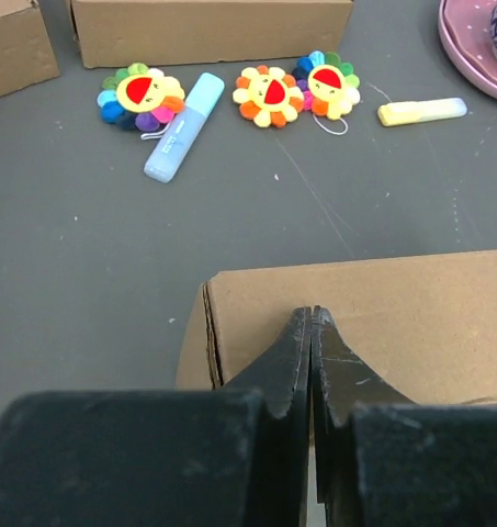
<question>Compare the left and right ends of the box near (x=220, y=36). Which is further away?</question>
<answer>Right</answer>
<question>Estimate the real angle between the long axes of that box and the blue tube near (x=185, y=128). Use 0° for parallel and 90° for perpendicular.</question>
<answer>50 deg</answer>
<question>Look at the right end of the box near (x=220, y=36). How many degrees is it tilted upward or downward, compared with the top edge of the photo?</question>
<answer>0 deg</answer>
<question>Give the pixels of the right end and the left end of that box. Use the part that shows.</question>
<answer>(x=352, y=36) and (x=76, y=38)</answer>
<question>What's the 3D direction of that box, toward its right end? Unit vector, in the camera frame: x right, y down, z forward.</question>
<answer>x=0.92, y=-0.23, z=0.31</answer>
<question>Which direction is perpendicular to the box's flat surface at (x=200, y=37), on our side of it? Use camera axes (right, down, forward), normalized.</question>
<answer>x=0.35, y=0.85, z=-0.40</answer>
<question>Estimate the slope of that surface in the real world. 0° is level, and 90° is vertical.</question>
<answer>84 deg</answer>
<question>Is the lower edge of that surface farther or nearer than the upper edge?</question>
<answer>Farther</answer>
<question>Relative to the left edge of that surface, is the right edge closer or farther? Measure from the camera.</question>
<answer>Farther</answer>
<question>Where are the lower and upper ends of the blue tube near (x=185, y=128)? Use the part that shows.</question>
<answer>(x=155, y=180) and (x=216, y=76)</answer>
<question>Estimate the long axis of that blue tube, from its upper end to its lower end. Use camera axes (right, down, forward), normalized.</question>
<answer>x=-0.36, y=0.86, z=-0.37</answer>
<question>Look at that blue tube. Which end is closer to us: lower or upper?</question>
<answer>Lower</answer>
